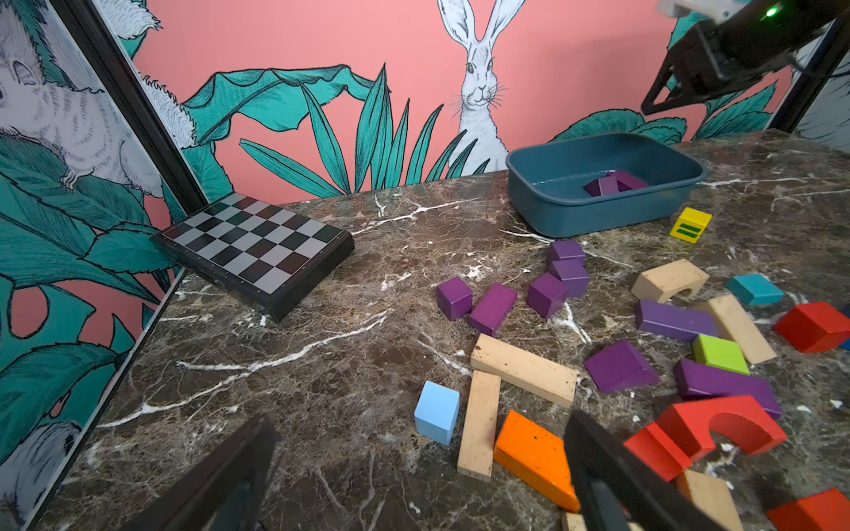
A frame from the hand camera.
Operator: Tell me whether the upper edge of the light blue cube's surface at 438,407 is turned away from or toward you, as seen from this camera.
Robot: Away
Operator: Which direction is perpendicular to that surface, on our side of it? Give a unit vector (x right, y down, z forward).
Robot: x=-0.06, y=-0.72, z=-0.69
